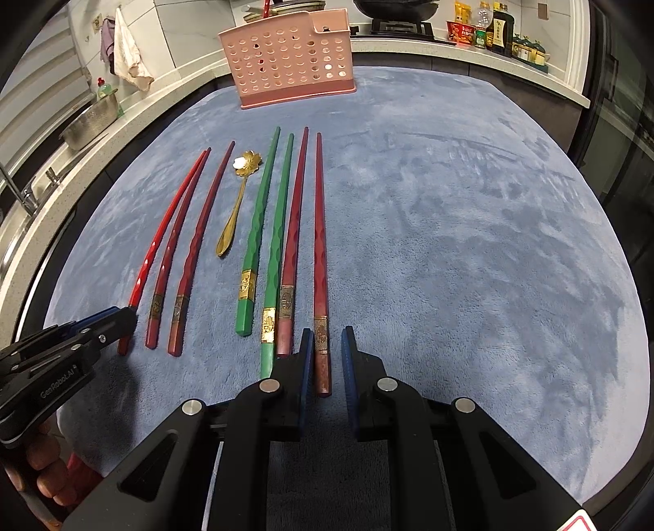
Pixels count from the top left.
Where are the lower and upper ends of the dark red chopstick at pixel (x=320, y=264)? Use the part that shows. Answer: (x=323, y=397) and (x=319, y=132)
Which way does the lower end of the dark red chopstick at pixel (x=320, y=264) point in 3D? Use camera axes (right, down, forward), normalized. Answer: [0.03, 0.82, -0.57]
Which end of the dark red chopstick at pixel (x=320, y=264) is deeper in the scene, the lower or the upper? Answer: The upper end
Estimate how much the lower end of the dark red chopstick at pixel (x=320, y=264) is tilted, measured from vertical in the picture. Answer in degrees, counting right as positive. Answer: 1
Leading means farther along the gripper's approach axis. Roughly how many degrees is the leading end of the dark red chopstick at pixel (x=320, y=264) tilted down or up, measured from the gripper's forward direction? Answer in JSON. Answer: {"direction": "up", "degrees": 42}
